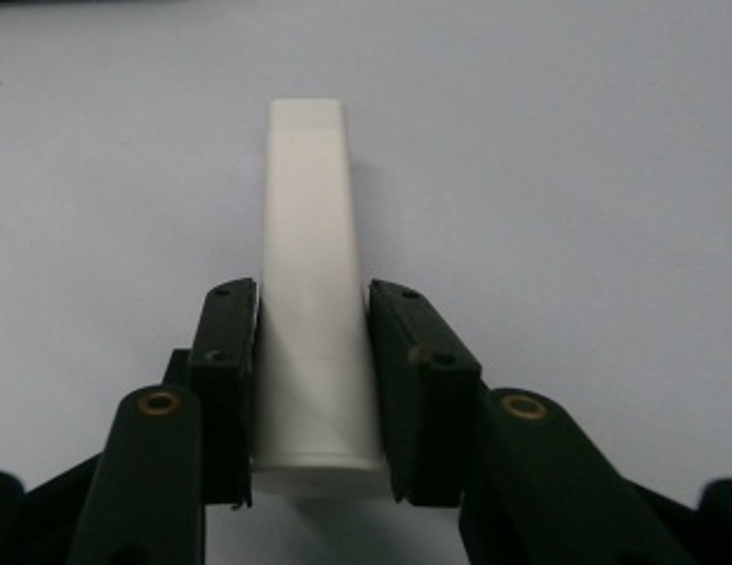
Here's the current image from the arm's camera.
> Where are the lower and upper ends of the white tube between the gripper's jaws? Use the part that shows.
(315, 495) and (306, 100)
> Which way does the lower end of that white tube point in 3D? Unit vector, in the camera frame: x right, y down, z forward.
(0.07, 0.89, -0.44)
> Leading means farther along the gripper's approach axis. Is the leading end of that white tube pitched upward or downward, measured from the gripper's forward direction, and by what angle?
45° up.
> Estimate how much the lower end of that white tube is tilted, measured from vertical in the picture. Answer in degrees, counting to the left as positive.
-1
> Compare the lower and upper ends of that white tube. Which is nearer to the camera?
Lower.
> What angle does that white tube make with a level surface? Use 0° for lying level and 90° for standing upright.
1°.
